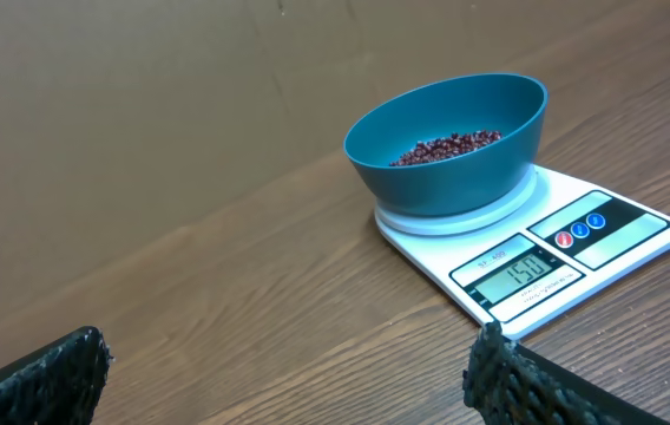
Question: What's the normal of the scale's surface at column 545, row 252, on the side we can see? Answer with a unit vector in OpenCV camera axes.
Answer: (-0.27, -0.75, -0.61)

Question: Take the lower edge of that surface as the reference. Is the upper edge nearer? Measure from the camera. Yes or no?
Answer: No

